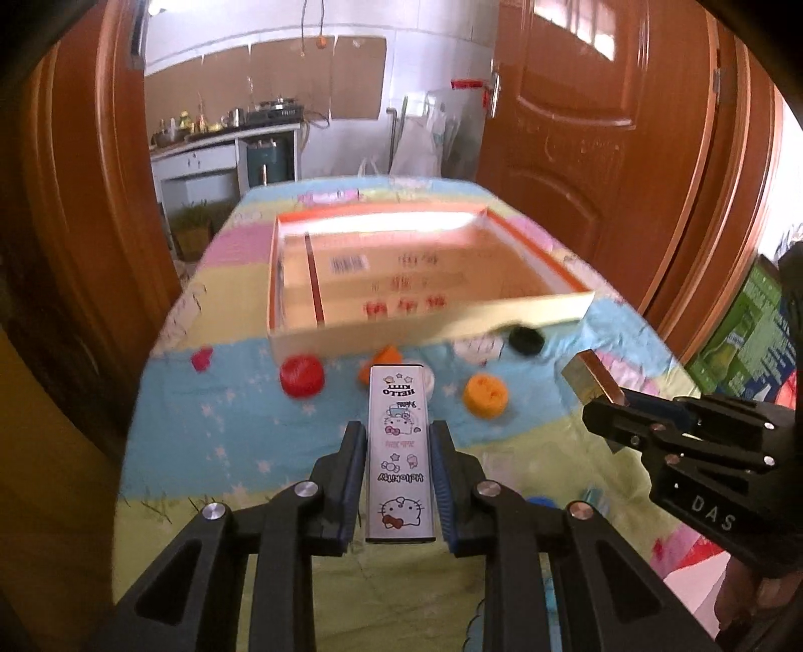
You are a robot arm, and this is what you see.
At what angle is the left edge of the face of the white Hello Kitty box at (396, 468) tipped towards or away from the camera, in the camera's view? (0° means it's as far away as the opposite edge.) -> 0°
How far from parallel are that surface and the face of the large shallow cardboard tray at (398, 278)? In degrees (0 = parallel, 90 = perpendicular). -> 7°
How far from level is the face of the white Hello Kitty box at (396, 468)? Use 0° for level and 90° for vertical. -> 7°
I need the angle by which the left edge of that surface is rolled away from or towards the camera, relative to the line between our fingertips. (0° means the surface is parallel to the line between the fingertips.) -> 0°
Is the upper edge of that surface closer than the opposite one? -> no
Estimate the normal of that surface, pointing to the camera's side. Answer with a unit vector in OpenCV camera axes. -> x=0.01, y=-0.69, z=-0.73
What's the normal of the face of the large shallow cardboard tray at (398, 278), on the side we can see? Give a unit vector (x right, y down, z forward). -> x=0.10, y=-0.74, z=-0.67
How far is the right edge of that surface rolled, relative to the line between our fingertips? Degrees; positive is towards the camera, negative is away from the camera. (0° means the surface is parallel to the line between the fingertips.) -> -5
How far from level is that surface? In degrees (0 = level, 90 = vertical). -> 1°
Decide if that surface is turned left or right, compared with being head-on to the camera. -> right
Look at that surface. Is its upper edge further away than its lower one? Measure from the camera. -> yes
